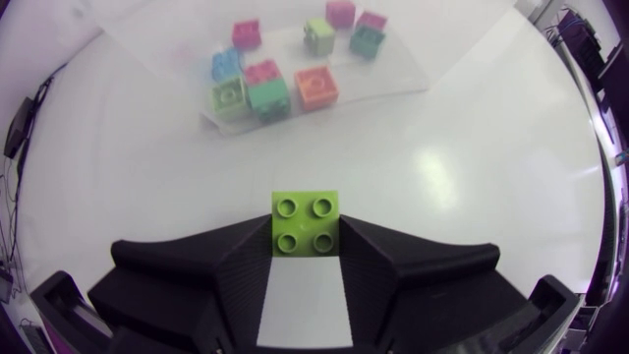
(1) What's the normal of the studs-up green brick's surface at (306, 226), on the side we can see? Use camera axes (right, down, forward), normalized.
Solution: (0.02, -0.21, -0.98)
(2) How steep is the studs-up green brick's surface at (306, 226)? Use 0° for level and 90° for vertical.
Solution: 2°.
